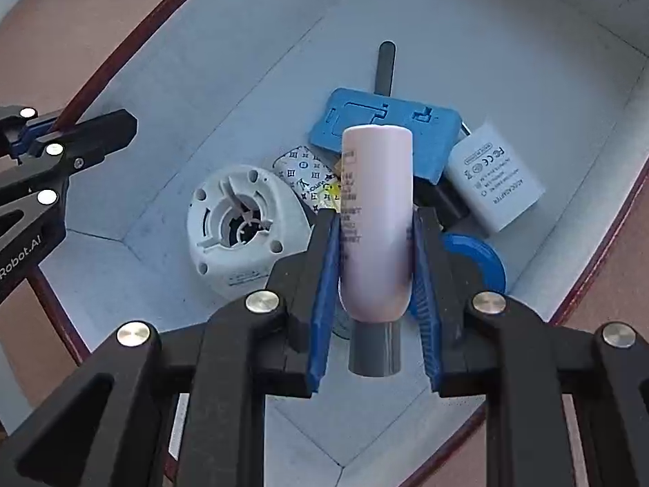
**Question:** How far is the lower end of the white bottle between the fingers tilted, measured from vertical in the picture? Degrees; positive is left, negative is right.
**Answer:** 2

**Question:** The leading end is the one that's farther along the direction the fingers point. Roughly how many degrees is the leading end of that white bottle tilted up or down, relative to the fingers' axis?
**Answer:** up by 62 degrees

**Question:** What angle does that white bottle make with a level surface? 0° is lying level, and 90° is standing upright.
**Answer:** 10 degrees

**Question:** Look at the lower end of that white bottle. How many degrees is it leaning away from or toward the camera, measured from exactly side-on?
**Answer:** away by 3 degrees

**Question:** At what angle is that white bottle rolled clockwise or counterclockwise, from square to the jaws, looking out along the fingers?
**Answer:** clockwise by 2 degrees

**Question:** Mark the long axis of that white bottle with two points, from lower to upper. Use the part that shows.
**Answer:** (373, 323) and (381, 125)

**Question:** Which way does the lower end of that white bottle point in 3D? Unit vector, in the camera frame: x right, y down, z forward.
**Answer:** x=-0.05, y=0.99, z=0.09

